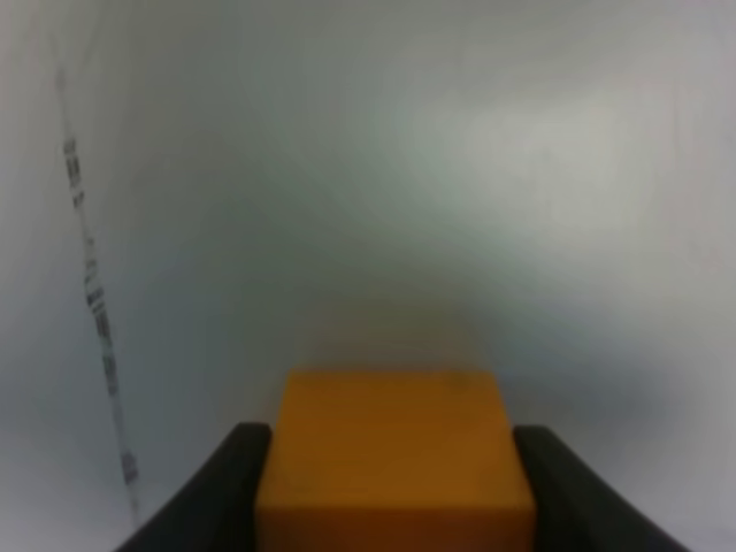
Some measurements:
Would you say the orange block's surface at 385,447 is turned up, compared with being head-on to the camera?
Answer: Yes.
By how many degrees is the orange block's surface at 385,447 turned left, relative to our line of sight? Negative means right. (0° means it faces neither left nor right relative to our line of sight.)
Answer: -4
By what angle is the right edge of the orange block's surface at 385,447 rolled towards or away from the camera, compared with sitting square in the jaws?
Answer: Away from the camera by 2°.
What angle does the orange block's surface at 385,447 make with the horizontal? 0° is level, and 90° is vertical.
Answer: 89°.
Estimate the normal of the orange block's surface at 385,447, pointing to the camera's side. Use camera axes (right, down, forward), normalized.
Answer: [0.03, -0.95, -0.32]
